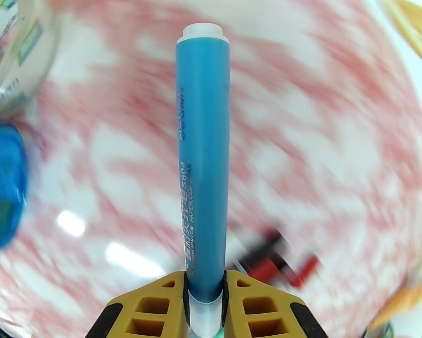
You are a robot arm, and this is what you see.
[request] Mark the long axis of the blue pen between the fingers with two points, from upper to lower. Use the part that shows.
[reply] (204, 23) and (204, 337)
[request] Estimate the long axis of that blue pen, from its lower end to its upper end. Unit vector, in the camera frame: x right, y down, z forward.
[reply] x=0.01, y=-0.96, z=-0.28
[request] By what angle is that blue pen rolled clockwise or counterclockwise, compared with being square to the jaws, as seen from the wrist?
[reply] Counterclockwise by 1 degree
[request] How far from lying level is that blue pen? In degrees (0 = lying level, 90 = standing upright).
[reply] 5 degrees
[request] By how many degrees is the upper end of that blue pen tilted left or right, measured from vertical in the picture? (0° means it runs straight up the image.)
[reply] 0 degrees
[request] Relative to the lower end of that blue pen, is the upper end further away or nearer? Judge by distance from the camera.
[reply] Nearer
